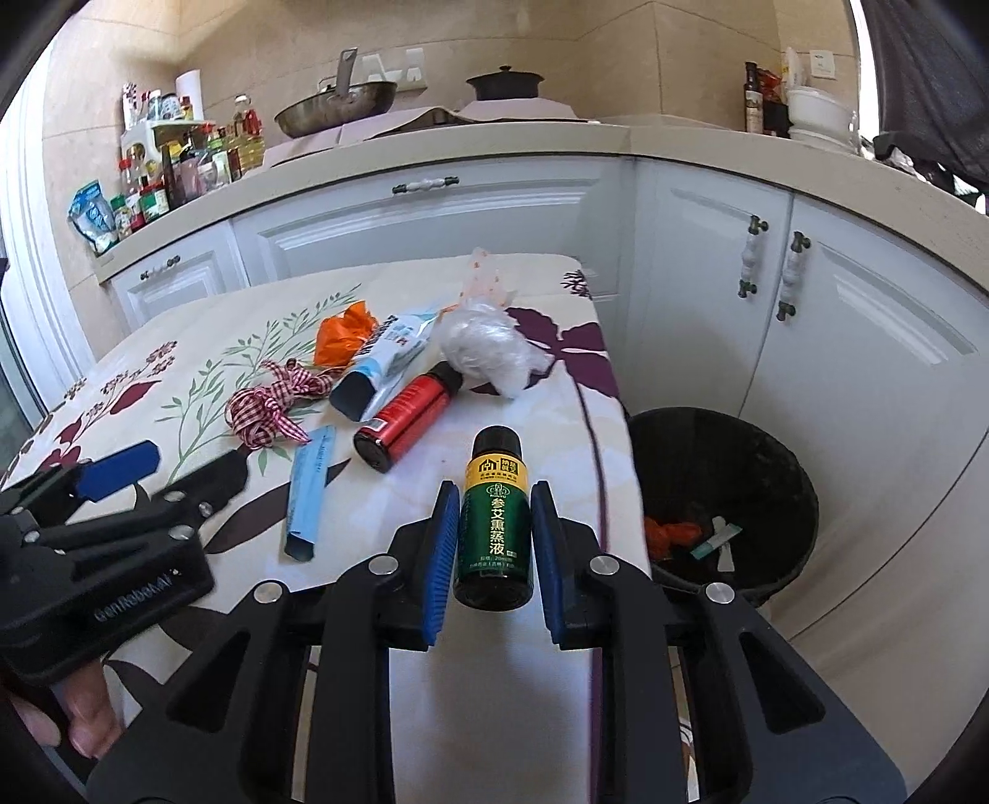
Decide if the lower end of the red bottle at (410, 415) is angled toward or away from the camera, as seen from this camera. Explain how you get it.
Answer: Ends: lower (365, 460); upper (455, 370)
Axis, upper to lower (right, down, forward): x=-0.46, y=0.57, z=-0.68
Result: toward
